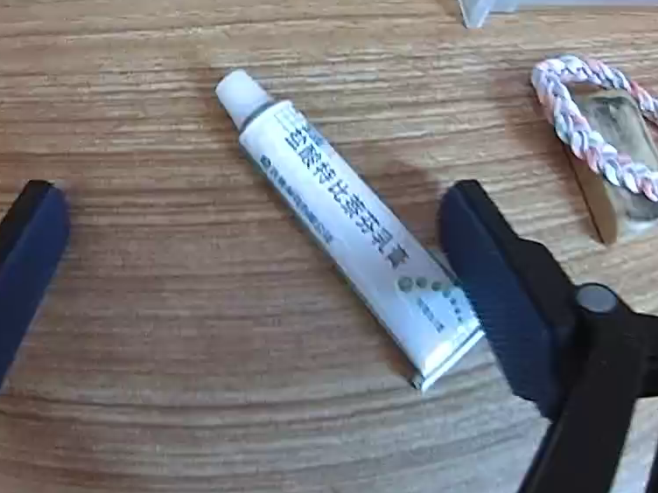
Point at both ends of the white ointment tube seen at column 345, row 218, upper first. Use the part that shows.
column 225, row 76 and column 467, row 356

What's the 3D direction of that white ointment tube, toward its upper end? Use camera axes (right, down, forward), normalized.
x=-0.64, y=-0.77, z=0.00

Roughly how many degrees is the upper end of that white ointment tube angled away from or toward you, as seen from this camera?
Away by 1°.

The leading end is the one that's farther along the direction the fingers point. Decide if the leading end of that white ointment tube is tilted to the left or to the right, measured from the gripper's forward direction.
Left.

